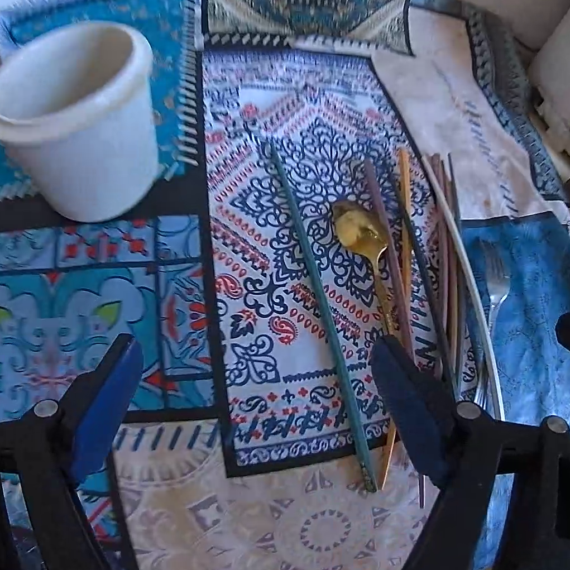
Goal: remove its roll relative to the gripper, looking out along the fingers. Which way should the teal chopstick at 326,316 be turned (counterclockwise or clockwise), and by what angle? Turn it 17 degrees clockwise
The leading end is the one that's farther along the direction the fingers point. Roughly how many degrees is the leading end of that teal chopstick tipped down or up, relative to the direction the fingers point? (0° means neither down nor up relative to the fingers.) 52 degrees up
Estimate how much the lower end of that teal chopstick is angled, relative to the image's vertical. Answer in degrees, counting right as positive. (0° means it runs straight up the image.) 16
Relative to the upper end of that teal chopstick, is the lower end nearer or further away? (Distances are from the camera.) Nearer
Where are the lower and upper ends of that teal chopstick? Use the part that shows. 372,492 and 270,140
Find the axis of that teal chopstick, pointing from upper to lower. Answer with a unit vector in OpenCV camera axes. (0.26, 0.93, -0.25)
